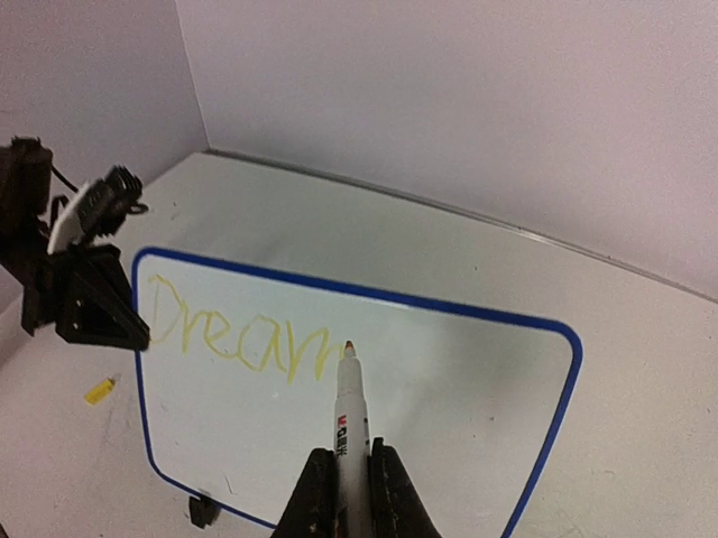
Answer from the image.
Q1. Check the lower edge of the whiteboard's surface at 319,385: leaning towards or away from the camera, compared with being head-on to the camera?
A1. away

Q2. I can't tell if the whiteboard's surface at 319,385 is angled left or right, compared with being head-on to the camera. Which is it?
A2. left

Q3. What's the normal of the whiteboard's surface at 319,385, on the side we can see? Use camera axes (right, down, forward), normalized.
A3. (-0.24, 0.17, -0.95)

